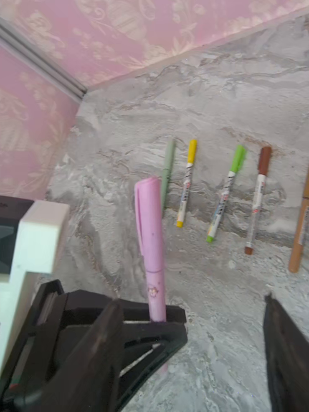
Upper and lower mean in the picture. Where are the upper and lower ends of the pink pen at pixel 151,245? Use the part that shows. 145,178 and 158,322
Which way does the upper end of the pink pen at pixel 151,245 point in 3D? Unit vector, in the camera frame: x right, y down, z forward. x=-0.09, y=-0.94, z=-0.34
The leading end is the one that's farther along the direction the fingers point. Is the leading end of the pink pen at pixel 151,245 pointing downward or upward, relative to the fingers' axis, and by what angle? 74° up.
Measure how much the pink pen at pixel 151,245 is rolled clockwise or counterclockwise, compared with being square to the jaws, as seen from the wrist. 3° CCW.
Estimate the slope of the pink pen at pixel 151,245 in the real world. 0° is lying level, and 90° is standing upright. 37°.
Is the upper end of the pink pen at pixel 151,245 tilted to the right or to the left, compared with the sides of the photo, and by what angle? 5° left.
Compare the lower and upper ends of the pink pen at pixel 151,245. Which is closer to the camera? Upper.
